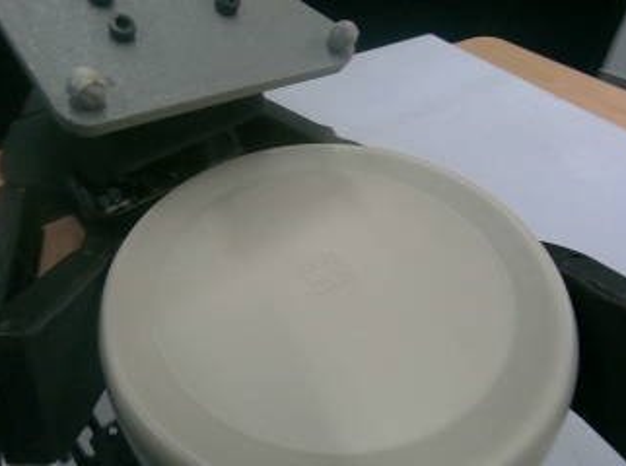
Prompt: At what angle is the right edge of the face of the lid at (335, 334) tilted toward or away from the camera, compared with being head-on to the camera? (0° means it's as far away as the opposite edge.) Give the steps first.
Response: Normal (right, down, forward): [0.04, -0.66, -0.75]
Result: 5 deg away.

